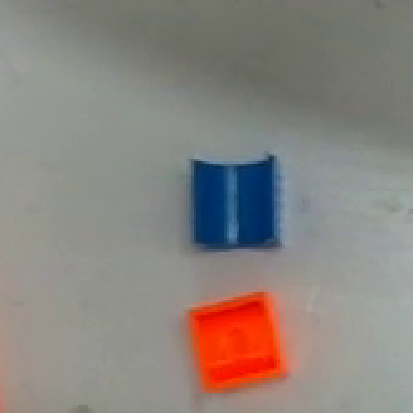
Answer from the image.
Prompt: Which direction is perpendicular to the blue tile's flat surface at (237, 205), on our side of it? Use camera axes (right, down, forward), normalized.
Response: (-0.16, -0.21, -0.96)

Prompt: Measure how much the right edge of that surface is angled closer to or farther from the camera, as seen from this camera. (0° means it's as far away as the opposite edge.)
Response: 7° closer

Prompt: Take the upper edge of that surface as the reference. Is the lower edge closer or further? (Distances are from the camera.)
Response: closer

